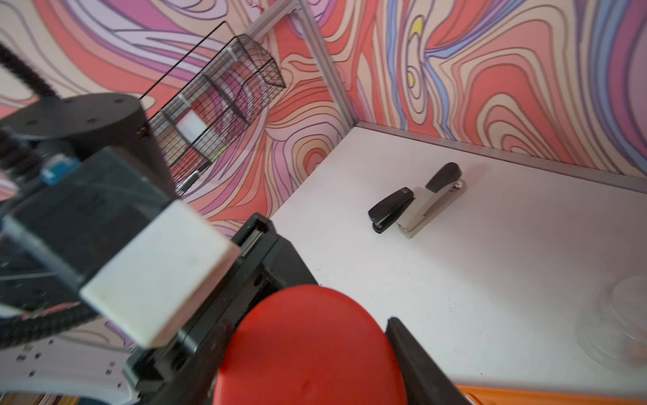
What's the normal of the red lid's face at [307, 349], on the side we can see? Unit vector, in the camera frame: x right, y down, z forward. (0.05, -0.56, -0.83)
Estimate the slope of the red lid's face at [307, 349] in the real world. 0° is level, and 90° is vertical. 32 degrees
